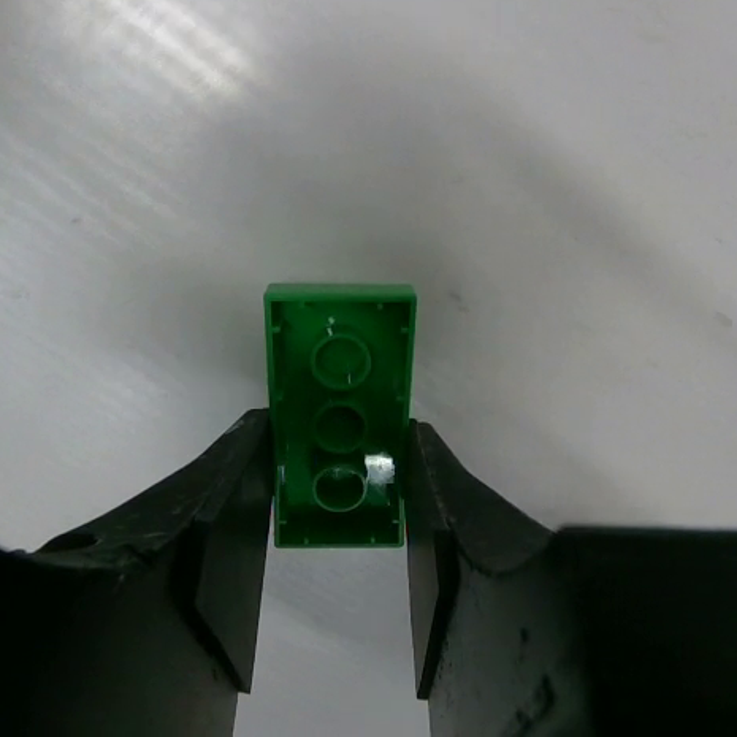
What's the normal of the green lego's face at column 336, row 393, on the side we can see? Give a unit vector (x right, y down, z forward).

x=0.07, y=0.31, z=-0.95

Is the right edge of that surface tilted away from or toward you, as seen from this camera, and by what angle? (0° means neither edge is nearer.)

away from me by 1°

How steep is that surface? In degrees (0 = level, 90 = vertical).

4°

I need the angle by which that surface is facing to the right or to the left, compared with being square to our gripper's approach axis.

to the right by 5°

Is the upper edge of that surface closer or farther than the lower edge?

closer

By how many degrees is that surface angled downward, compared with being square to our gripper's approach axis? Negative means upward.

-33

